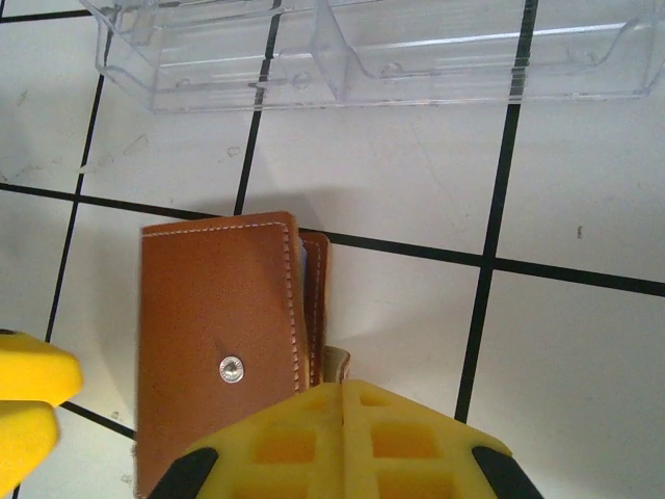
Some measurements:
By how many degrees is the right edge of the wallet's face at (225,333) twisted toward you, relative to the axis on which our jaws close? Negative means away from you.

21

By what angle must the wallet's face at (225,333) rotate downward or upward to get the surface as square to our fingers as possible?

Turn it downward by 29 degrees

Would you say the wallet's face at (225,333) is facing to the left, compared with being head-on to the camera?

Yes

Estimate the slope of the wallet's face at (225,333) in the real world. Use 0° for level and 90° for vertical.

3 degrees

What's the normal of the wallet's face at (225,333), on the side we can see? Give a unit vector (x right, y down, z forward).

[-0.38, -0.04, -0.93]

